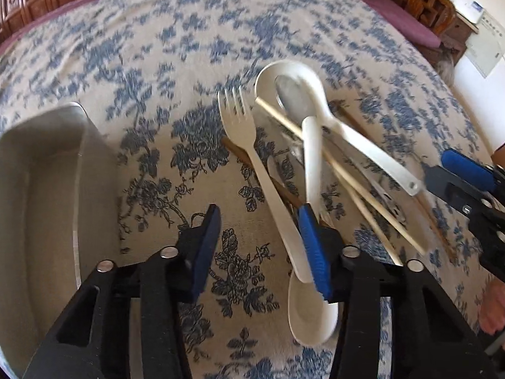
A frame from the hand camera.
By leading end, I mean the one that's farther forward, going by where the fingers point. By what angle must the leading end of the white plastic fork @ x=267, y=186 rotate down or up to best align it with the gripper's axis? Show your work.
Ends: upper x=224, y=89; lower x=312, y=282
Axis, lower to upper (right, down, forward): (-0.35, -0.85, 0.39)
Fingers: (0.02, -0.41, 0.91)
Result: Turn it 41° down.
